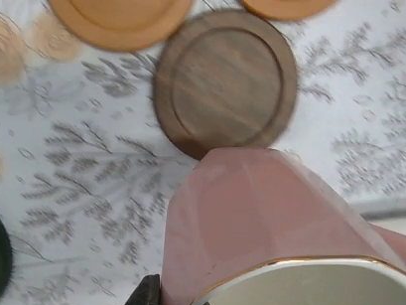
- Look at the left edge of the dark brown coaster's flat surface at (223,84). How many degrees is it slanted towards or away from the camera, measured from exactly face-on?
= 10° towards
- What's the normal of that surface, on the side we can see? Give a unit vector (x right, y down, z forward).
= x=0.13, y=0.17, z=-0.98
